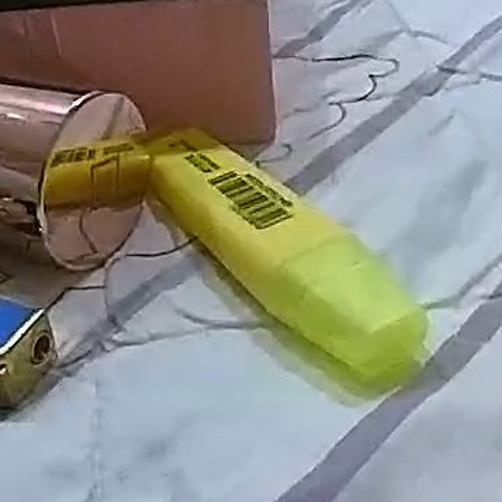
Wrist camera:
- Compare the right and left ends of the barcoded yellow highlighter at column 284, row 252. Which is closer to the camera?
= right
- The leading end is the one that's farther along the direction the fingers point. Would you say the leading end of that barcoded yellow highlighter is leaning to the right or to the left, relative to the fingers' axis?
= left
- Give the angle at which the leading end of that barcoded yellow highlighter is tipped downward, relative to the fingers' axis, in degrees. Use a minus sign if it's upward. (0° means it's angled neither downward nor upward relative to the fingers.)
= -12
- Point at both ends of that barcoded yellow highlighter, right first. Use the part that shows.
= column 415, row 369 and column 153, row 133
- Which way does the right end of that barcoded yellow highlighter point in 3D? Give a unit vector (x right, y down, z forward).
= x=0.52, y=0.50, z=-0.70
